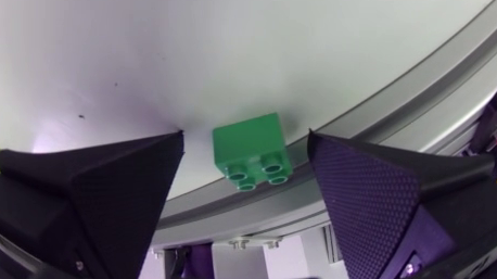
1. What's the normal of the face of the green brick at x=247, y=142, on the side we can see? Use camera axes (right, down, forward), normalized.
[-0.22, -0.46, -0.86]
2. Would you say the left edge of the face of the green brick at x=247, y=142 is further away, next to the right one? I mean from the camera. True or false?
true
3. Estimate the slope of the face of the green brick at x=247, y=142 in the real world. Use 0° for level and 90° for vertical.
88 degrees
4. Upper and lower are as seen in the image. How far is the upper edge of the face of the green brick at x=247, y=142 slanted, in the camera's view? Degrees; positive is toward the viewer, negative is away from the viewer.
-27
